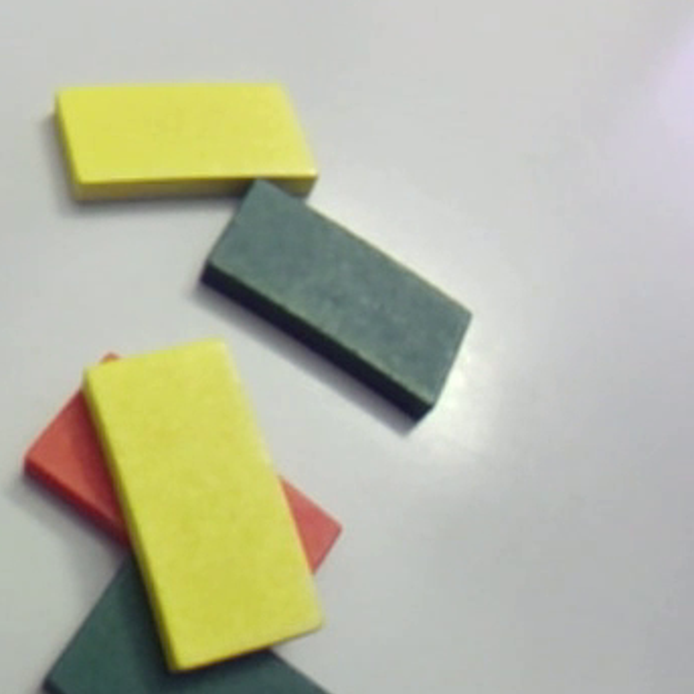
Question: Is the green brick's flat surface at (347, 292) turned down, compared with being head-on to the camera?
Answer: No.

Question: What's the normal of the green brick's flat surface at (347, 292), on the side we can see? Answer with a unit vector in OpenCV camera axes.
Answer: x=0.37, y=-0.44, z=-0.82

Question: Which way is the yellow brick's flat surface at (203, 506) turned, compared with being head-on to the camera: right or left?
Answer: Right.

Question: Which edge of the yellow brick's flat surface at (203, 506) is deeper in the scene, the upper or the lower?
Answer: The upper edge.

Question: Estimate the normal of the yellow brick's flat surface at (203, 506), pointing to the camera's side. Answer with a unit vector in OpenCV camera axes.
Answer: x=0.39, y=-0.43, z=-0.81

